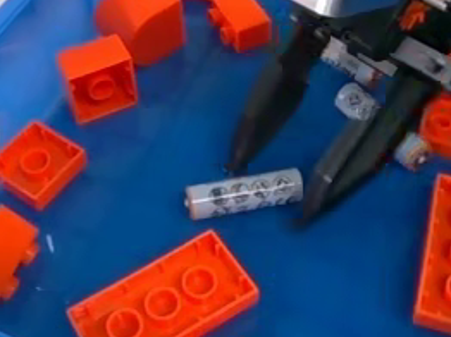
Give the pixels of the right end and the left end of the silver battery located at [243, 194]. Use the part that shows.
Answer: [303, 184] and [184, 204]
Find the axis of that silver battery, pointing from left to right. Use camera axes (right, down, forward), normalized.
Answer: x=0.97, y=-0.16, z=0.17
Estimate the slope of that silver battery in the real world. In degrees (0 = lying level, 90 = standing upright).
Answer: 3 degrees
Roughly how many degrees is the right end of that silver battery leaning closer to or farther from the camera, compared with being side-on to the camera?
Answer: 11 degrees farther
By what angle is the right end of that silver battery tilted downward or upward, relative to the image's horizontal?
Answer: 9 degrees up
